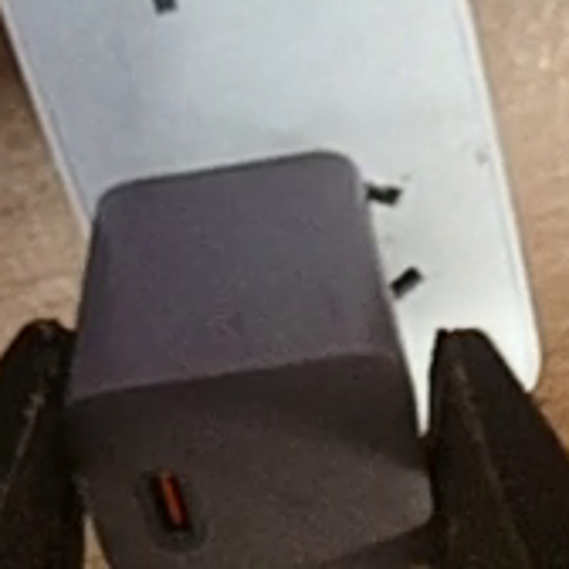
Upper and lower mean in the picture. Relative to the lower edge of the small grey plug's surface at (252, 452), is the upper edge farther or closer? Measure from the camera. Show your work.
Normal (right, down, forward): (0.06, 0.43, -0.90)
Result: Closer.
